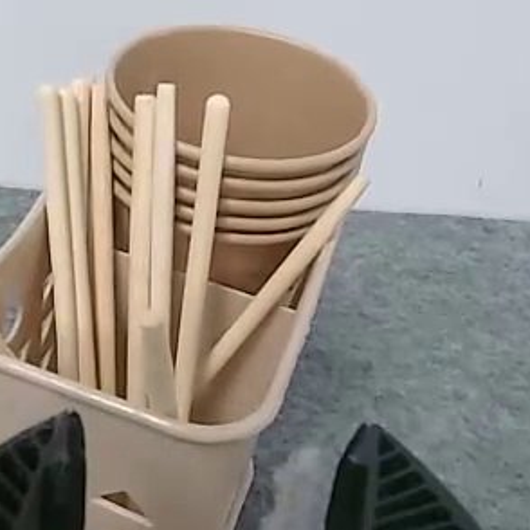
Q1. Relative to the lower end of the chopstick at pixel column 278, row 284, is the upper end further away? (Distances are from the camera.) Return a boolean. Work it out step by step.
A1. Ends: upper column 365, row 179; lower column 195, row 385
Axis, lower to upper (right, down, forward): x=0.60, y=-0.76, z=-0.26
Result: False

